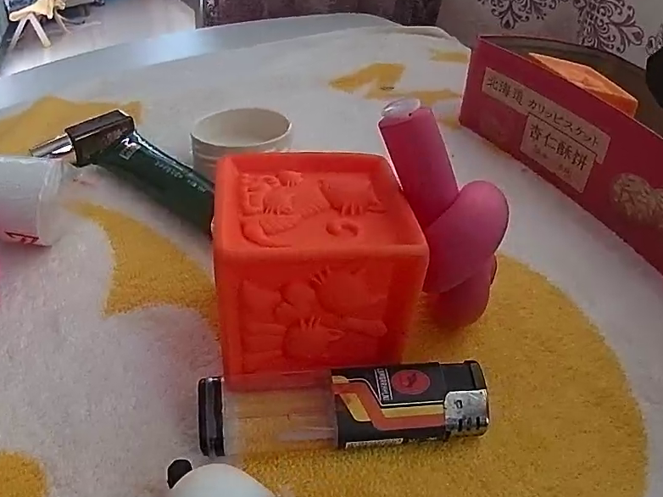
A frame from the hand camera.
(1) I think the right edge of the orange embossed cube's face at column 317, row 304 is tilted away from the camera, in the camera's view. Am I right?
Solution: yes
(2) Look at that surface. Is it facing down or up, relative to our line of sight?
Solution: down
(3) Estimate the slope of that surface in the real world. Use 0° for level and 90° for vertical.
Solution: 86 deg
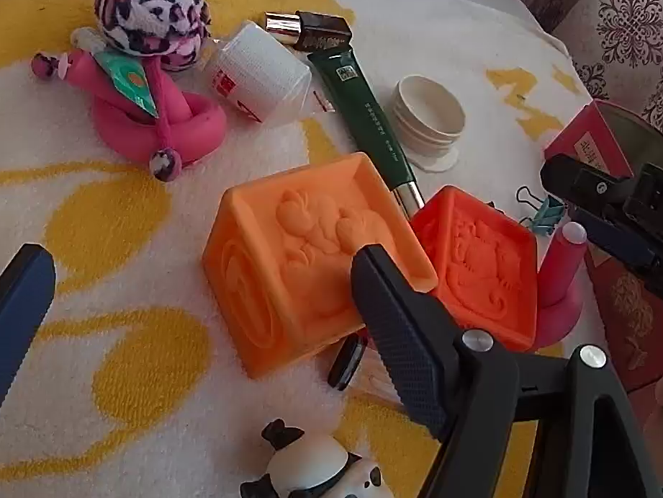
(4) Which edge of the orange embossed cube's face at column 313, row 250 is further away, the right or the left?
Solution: the right edge
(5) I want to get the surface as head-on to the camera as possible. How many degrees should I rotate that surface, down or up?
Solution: turn it 24 deg down
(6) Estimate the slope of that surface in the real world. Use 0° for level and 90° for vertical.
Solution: 4 deg
